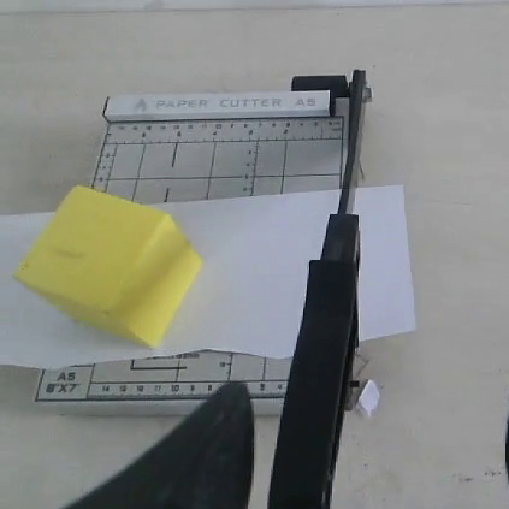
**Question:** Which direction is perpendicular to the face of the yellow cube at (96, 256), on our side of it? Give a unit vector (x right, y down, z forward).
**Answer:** [-0.23, -0.45, -0.86]

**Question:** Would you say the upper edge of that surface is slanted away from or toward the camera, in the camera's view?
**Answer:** Away from the camera

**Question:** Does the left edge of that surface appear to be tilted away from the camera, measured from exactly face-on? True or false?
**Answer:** True

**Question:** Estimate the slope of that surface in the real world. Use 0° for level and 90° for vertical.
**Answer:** 1°

